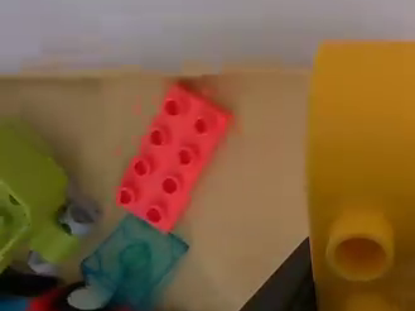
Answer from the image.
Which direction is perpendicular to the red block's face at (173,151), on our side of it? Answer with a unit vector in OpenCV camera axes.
[-0.60, 0.14, -0.79]
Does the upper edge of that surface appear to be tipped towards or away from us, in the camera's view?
Towards us
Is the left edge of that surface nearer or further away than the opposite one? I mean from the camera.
Further away
